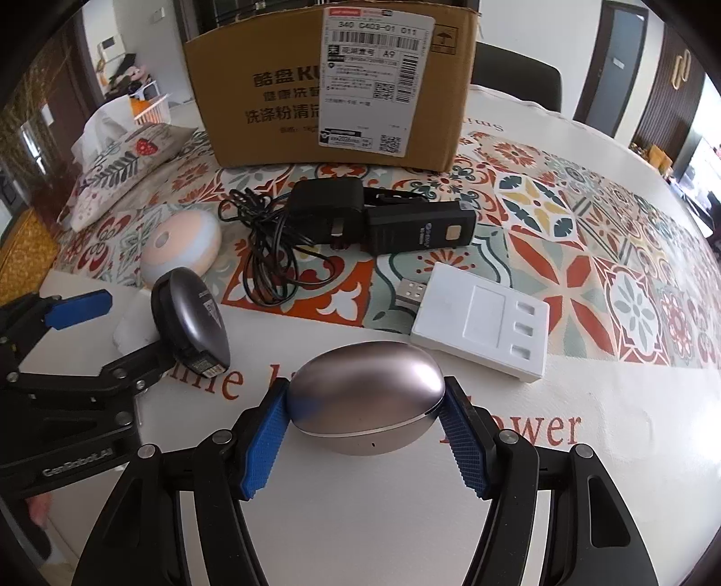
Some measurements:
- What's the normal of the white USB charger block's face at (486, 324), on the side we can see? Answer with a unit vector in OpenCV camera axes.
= x=-0.04, y=-0.52, z=-0.85
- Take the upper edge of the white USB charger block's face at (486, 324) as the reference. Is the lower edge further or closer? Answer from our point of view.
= closer
